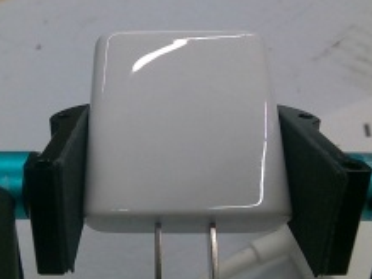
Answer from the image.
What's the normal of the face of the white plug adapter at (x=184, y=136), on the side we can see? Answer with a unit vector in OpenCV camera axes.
(0.05, -0.35, -0.93)
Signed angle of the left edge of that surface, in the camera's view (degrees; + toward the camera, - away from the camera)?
3
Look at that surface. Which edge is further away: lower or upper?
the upper edge
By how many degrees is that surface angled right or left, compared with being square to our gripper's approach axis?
3 degrees left
